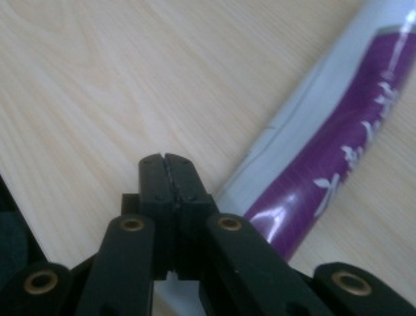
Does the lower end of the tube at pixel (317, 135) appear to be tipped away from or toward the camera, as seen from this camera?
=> toward the camera
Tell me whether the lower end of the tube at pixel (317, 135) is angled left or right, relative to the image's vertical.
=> left
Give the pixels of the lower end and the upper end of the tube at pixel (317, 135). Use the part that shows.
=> (249, 235) and (411, 0)
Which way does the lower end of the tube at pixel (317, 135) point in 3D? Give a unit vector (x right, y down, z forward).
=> (-0.56, 0.74, -0.36)
